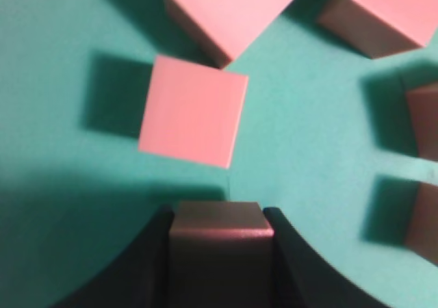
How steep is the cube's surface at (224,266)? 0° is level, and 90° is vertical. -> 4 degrees
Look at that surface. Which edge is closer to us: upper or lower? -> the upper edge
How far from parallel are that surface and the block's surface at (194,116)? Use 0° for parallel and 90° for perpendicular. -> 5 degrees
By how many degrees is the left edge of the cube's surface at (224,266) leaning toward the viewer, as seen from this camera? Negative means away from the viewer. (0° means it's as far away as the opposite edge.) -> 6
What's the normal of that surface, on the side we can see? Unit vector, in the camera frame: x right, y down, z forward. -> x=0.08, y=0.19, z=-0.98
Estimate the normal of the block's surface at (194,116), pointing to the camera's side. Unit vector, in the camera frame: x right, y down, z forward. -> x=0.11, y=0.11, z=-0.99
